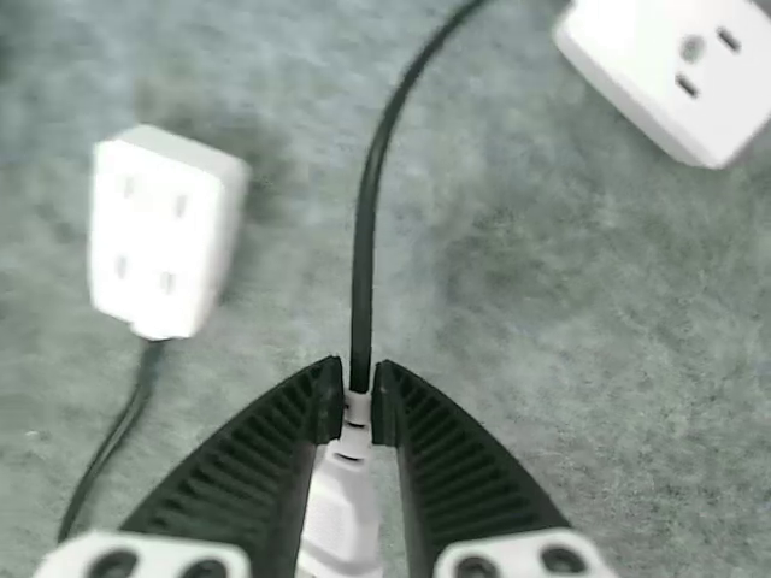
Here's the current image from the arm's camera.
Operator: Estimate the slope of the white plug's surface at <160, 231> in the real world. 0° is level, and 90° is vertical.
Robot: 3 deg
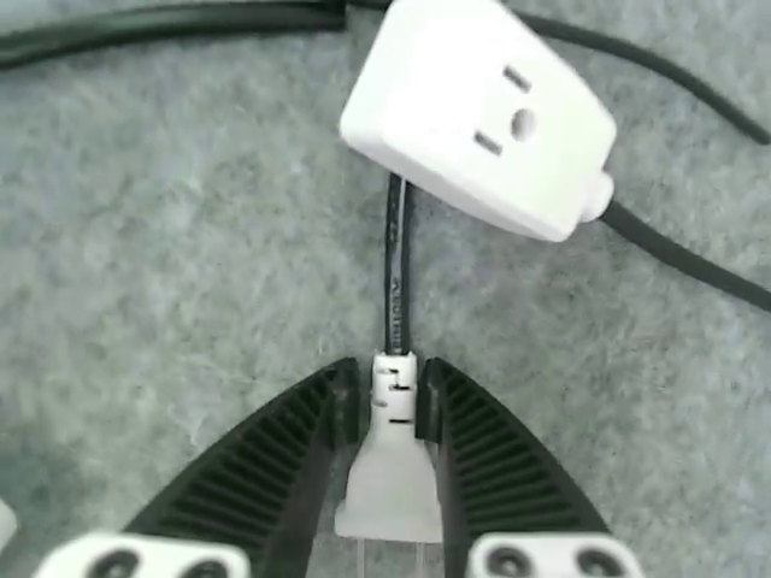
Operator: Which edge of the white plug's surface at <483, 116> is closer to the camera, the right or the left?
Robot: the left edge
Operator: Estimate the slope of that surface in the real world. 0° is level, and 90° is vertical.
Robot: 11 deg
